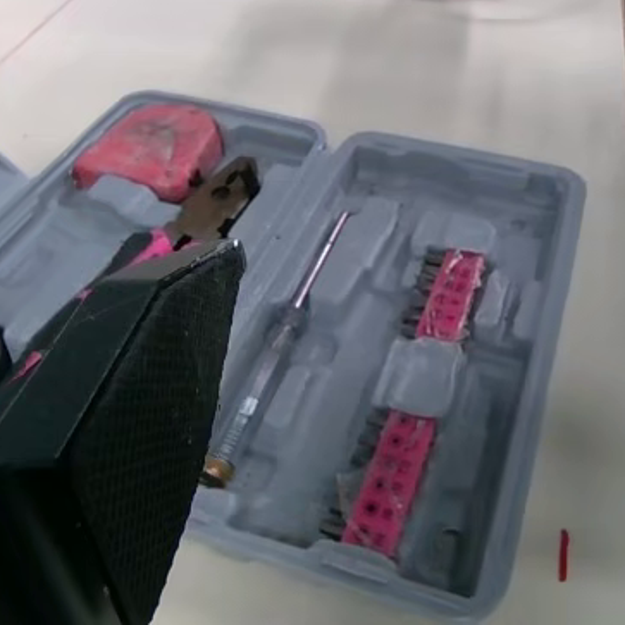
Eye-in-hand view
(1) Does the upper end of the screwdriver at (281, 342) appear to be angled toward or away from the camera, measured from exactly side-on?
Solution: Away from the camera.
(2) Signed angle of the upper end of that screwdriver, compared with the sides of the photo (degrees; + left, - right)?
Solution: -25
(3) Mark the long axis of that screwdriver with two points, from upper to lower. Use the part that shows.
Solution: (344, 209) and (212, 488)
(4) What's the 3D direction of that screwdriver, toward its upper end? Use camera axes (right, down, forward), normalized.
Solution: x=0.35, y=-0.79, z=0.50
